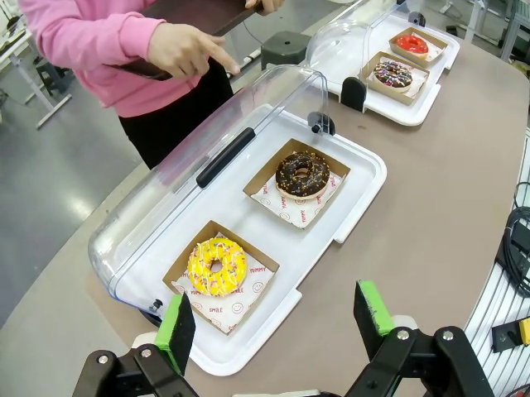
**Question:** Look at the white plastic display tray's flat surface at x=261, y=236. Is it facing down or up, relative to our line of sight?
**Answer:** Up

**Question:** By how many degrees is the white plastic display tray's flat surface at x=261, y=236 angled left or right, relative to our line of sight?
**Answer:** 10 degrees left

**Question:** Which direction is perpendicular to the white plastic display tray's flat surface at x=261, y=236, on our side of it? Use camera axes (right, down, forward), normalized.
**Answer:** x=-0.15, y=-0.49, z=-0.86

